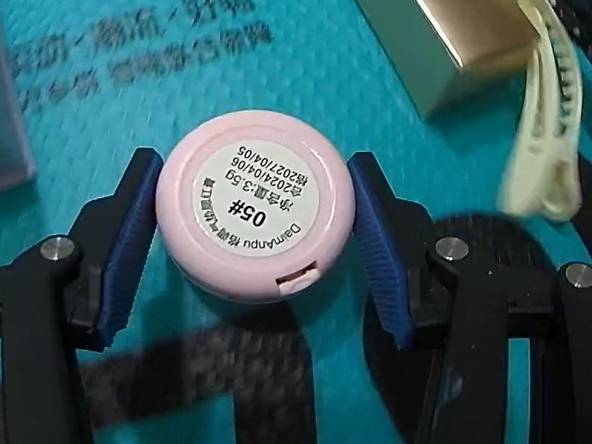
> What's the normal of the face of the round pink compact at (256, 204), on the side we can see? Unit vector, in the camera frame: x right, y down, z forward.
[0.15, -0.26, -0.95]
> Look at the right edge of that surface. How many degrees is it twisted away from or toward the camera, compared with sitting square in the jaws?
away from the camera by 2 degrees
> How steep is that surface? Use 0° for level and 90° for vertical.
2 degrees
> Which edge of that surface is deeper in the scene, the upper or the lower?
the upper edge
